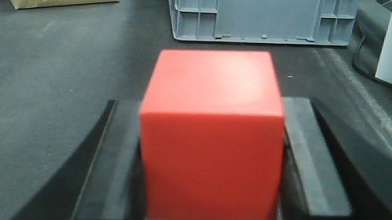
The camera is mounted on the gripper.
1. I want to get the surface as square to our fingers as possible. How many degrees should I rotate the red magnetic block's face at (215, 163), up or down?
turn it 1° down
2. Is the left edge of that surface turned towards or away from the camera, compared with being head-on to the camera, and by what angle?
3° towards
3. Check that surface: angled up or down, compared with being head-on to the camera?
down
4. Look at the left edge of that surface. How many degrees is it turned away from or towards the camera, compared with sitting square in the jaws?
1° towards
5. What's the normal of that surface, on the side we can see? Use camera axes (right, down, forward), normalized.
x=0.00, y=0.56, z=-0.83
